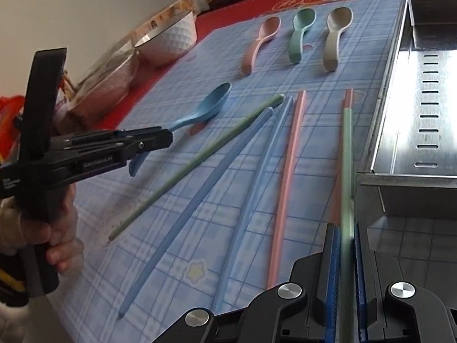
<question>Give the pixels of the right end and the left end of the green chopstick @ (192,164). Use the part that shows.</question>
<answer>(284,95) and (108,240)</answer>
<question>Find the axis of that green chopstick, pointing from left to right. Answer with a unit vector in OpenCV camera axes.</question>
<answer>[0.79, -0.61, -0.03]</answer>
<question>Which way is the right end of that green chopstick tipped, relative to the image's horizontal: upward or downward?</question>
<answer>up</answer>
